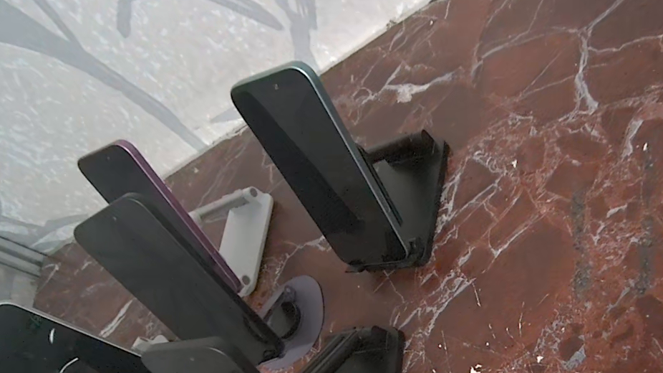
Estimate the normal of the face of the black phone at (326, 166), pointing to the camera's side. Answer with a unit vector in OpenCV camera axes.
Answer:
x=-0.47, y=0.58, z=-0.66
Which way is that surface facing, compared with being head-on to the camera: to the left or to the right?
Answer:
left
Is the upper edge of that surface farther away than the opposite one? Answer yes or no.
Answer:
no
